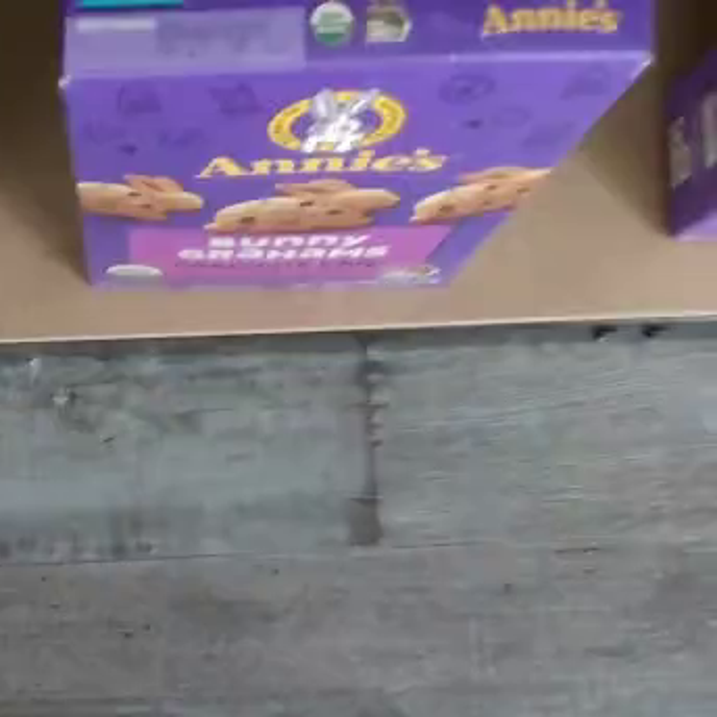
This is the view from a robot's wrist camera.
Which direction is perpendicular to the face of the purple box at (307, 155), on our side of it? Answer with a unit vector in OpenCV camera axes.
[0.04, 0.98, -0.21]
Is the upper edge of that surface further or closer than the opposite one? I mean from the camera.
Closer
